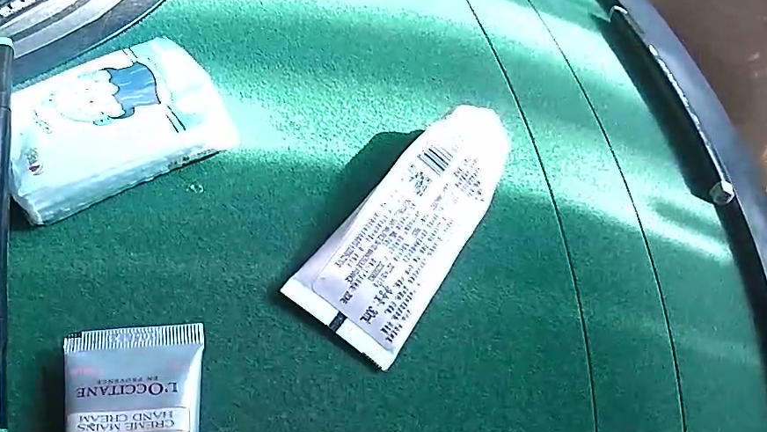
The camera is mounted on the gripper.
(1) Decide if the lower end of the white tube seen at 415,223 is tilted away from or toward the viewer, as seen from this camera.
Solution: toward
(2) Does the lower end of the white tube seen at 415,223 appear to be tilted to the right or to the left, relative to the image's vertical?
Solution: left
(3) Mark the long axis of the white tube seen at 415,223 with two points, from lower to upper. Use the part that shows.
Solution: 333,335 and 491,109
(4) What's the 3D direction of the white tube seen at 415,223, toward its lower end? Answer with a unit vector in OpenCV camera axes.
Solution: x=-0.54, y=0.70, z=-0.46
